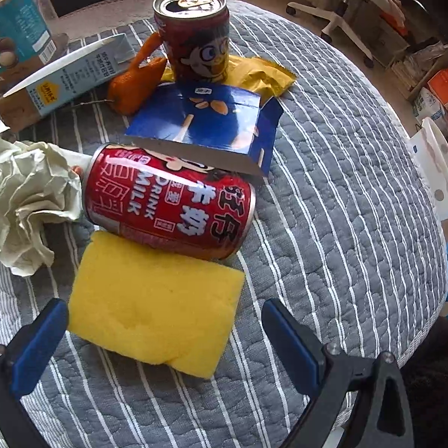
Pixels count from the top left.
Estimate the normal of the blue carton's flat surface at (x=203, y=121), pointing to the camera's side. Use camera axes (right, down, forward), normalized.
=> [-0.02, -0.37, -0.93]
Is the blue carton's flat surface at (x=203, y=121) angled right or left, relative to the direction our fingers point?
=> left
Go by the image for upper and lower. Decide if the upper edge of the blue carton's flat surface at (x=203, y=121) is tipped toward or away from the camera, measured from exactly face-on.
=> away from the camera
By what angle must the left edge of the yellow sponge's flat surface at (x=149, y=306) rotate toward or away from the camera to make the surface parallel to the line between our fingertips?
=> turn it 3 degrees toward the camera
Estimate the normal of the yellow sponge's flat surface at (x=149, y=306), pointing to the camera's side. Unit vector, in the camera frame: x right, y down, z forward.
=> [0.22, -0.22, -0.95]
